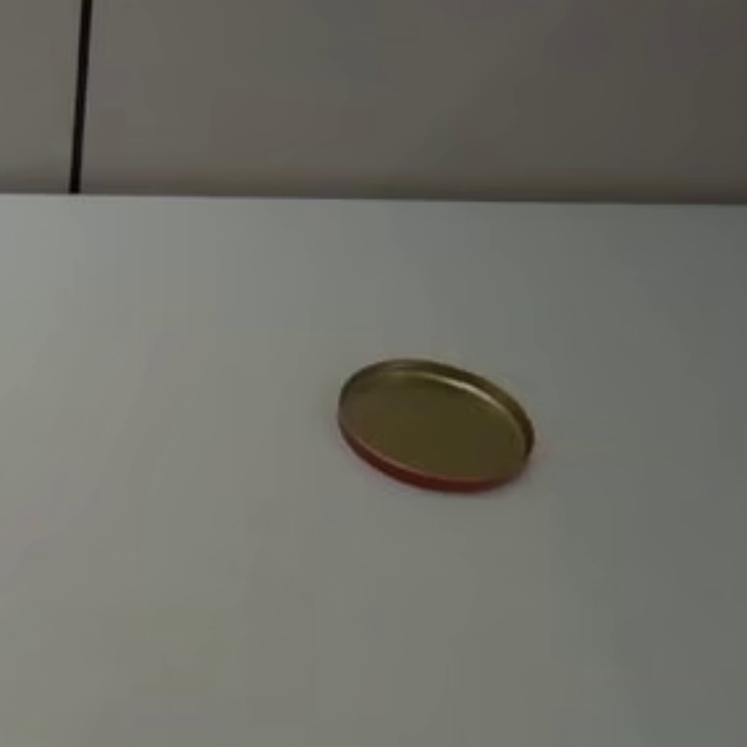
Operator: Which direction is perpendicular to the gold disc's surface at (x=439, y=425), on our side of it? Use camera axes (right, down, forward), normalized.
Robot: x=0.24, y=-0.77, z=-0.60
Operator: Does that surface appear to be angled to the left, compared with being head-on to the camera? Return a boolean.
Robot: false
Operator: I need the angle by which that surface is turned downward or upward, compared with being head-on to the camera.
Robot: up by 50 degrees
